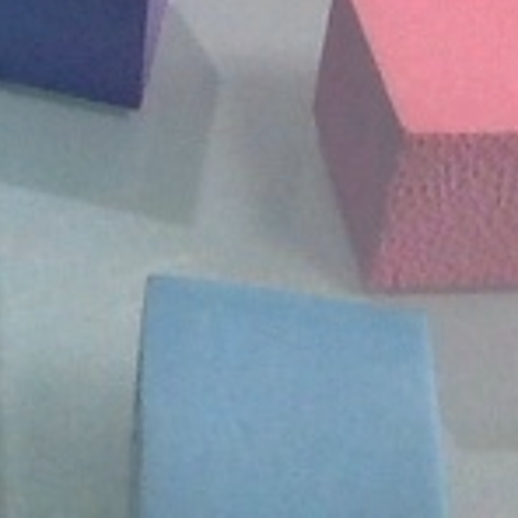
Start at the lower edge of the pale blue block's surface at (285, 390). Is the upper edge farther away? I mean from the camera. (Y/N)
Y

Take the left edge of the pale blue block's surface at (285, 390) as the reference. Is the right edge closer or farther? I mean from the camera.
farther

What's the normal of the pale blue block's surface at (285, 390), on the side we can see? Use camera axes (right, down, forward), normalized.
[0.13, -0.61, -0.78]

